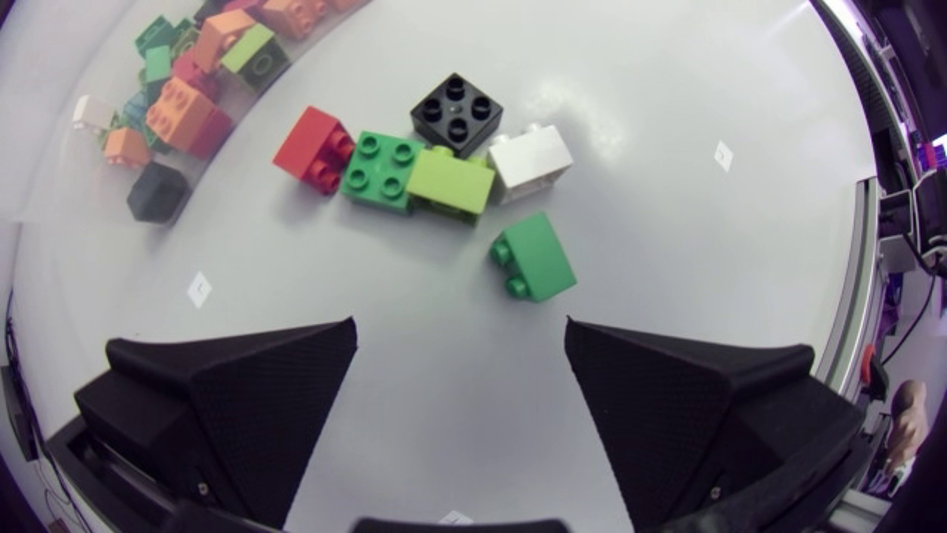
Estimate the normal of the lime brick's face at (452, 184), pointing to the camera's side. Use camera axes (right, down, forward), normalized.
[0.06, -0.03, -1.00]

